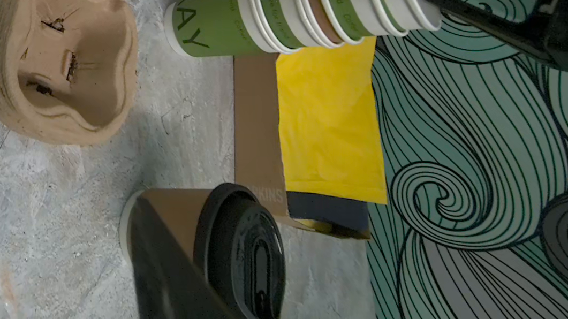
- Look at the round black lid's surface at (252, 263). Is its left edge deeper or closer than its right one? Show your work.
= Normal (right, down, forward): x=0.90, y=-0.03, z=-0.43
Result: Closer.
